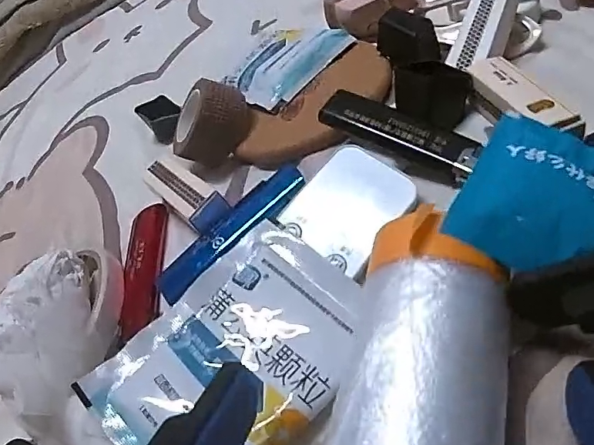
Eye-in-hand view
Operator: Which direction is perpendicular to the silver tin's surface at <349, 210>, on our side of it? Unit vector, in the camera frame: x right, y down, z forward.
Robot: (-0.28, -0.40, -0.88)
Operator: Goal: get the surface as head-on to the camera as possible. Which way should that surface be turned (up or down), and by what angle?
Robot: Turn it 25° down
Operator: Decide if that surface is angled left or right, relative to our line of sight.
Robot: Left
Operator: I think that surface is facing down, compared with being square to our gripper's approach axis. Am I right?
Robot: No
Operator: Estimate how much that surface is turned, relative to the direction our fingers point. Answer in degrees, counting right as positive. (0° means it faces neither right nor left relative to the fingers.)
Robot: -6
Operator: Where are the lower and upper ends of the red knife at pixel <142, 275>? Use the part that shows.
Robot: <132, 349> and <156, 201>
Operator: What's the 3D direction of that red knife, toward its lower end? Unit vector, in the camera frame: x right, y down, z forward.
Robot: (0.05, 0.73, -0.68)
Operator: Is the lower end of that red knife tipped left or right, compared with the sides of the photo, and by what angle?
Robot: 9° left
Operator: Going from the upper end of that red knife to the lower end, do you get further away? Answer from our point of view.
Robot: No
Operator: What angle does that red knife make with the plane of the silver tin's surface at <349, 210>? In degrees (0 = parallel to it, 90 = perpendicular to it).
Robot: 17°
